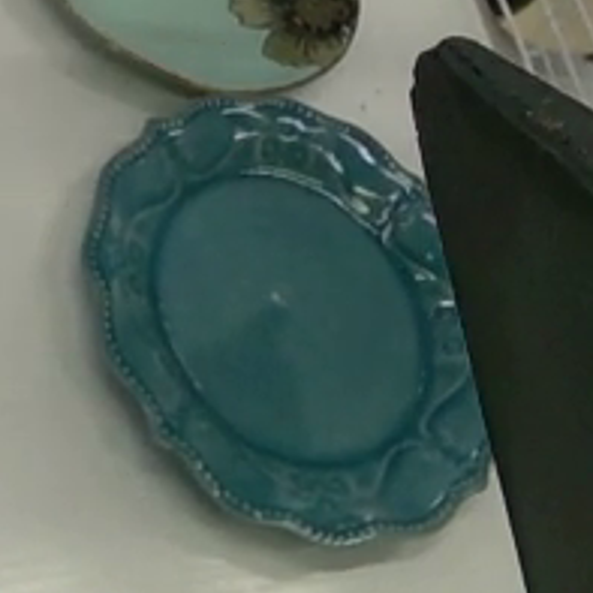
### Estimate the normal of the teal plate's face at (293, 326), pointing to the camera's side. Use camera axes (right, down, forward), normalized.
[0.47, -0.41, -0.78]

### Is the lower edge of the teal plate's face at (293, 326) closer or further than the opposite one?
closer

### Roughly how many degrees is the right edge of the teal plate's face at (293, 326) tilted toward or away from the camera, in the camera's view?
30° away

